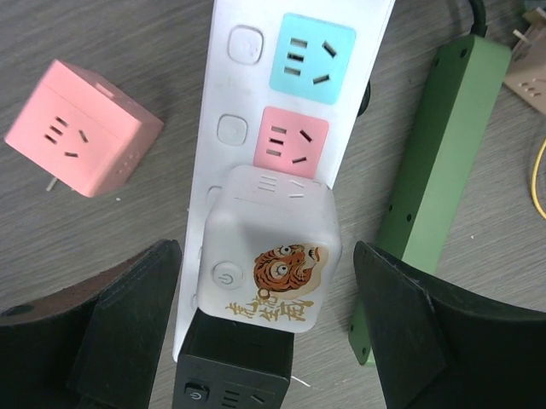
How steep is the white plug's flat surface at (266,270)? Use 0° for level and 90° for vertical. 15 degrees
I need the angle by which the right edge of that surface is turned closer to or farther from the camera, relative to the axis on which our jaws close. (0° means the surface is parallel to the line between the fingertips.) Closer to the camera by 6 degrees
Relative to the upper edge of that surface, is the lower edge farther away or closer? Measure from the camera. Farther away
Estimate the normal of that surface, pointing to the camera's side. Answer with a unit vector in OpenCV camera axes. x=-0.09, y=0.41, z=-0.91
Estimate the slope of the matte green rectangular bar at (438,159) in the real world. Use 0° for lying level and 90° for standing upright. 1 degree
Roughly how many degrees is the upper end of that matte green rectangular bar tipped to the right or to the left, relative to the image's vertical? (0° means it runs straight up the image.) To the right by 17 degrees
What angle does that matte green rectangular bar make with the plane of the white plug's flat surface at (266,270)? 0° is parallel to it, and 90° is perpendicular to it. 14 degrees
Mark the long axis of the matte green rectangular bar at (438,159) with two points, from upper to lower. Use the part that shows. (476,35) and (404,265)
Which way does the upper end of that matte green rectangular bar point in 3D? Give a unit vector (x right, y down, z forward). x=0.22, y=-0.96, z=-0.18
